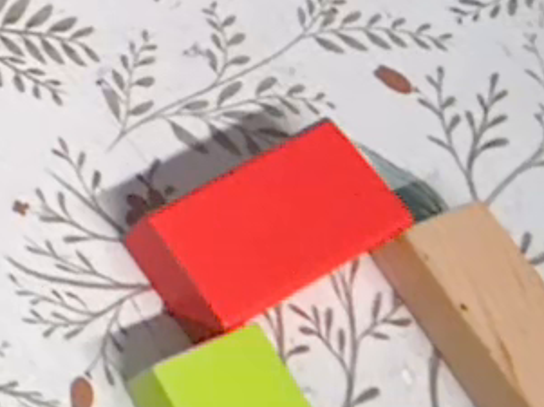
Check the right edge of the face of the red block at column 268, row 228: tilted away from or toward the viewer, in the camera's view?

Away.

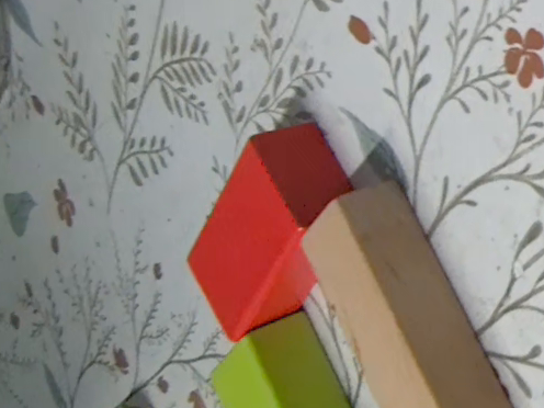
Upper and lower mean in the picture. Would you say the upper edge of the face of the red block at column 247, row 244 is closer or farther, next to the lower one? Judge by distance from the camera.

Closer.

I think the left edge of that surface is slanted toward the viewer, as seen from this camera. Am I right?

No.

